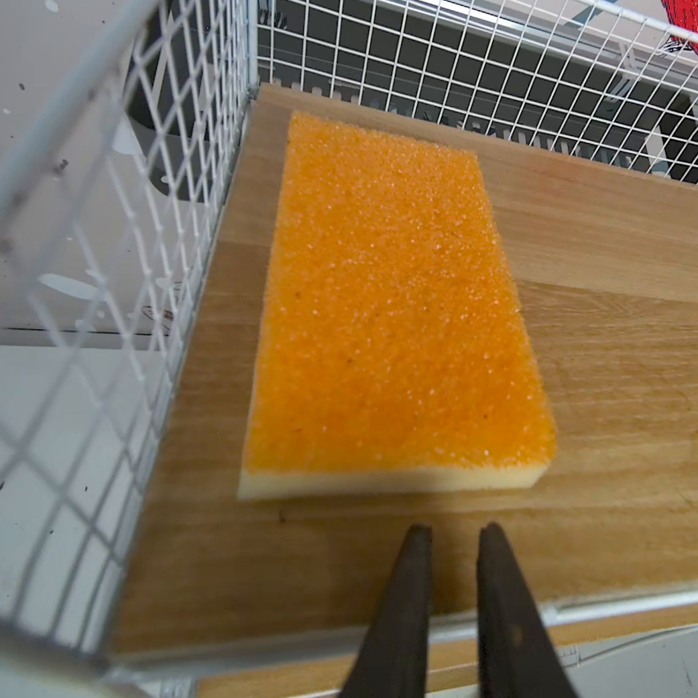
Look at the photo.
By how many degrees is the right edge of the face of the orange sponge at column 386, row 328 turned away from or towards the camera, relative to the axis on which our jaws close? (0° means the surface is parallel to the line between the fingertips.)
Away by 18°.

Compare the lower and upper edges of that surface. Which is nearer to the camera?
Lower.

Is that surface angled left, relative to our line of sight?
No.

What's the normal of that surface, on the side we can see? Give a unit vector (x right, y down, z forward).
[0.15, -0.53, -0.83]

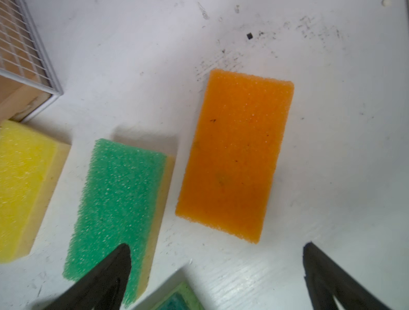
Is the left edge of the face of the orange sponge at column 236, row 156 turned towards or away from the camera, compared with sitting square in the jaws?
Away.

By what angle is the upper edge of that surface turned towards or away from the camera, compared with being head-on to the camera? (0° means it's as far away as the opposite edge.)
Away by 4°.

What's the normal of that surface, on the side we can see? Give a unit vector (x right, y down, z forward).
[-0.26, -0.08, -0.96]

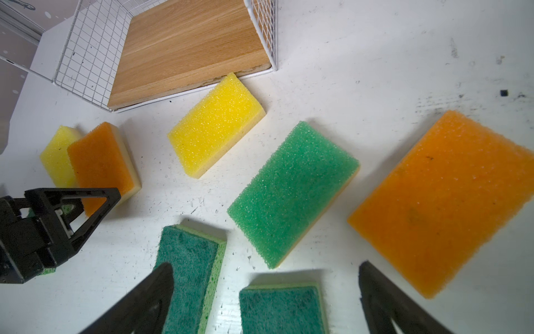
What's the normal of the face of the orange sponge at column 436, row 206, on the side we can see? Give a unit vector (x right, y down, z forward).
[-0.35, -0.25, -0.90]

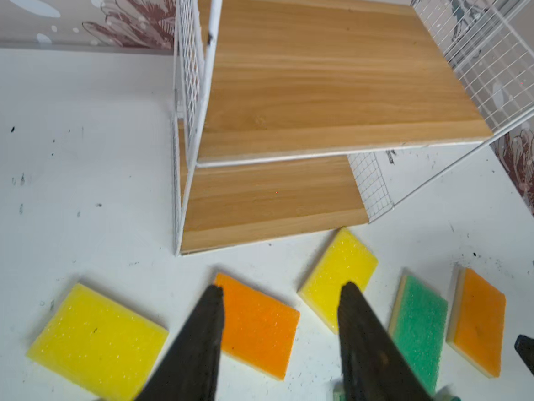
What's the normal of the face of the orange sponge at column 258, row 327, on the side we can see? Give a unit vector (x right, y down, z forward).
[0.29, -0.33, -0.90]

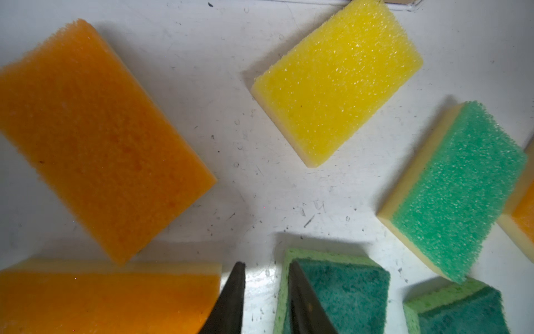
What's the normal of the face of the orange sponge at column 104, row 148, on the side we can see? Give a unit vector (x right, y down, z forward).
[0.17, 0.00, -0.99]

